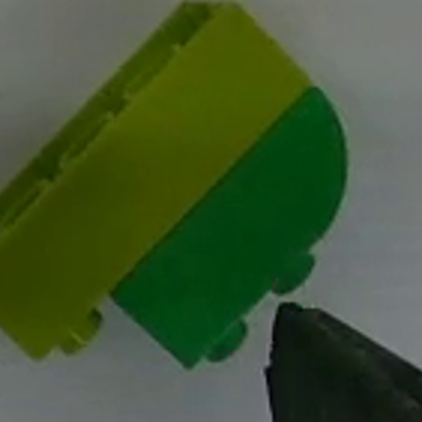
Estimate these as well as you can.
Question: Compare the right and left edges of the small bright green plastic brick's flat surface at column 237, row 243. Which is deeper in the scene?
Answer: right

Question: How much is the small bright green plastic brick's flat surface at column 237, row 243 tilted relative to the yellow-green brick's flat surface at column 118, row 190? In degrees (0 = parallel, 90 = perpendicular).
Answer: 3 degrees

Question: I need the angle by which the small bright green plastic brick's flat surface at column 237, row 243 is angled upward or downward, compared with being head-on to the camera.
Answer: 13 degrees down

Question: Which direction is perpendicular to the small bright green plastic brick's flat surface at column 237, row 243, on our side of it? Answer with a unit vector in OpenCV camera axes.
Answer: x=0.26, y=0.20, z=-0.94

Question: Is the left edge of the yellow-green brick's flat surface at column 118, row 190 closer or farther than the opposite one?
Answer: closer

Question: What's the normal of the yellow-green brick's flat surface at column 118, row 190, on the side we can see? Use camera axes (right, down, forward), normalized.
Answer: x=0.23, y=0.17, z=-0.96

